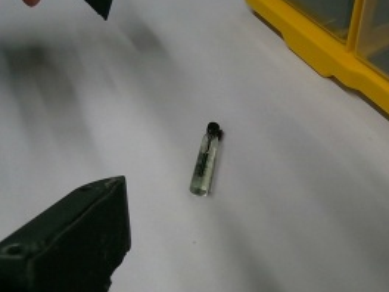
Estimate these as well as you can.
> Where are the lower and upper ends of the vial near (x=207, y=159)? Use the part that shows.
(x=198, y=195) and (x=216, y=122)
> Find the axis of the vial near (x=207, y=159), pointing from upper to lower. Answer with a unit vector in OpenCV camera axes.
(-0.23, 0.79, -0.56)
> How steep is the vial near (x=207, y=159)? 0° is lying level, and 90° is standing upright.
2°
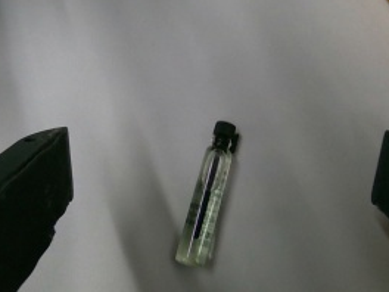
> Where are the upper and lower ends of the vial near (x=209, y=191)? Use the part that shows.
(x=228, y=122) and (x=189, y=266)
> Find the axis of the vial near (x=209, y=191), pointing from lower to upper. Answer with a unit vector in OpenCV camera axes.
(0.28, -0.93, 0.24)
